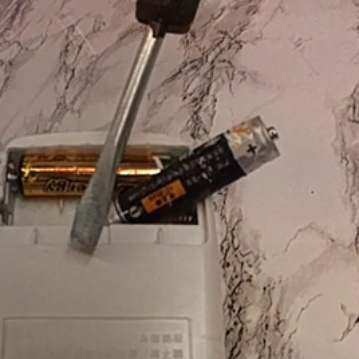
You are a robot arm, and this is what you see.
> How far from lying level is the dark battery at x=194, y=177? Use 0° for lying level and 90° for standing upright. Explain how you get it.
Ends: left x=115, y=226; right x=275, y=130
Axis, right to left (right, down, forward): (-0.84, 0.53, 0.12)
Up: (-0.34, -0.58, -0.74)
Result: 6°
